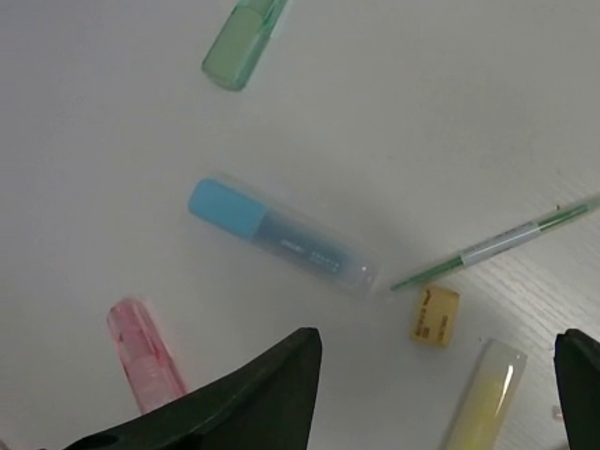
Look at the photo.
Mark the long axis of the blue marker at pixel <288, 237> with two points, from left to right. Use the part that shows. <192, 191> and <375, 279>
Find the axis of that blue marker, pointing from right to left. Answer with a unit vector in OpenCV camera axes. x=-0.88, y=-0.43, z=0.22
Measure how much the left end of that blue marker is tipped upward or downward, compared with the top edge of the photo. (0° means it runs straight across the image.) Up by 26 deg
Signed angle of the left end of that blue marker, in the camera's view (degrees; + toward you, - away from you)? -14
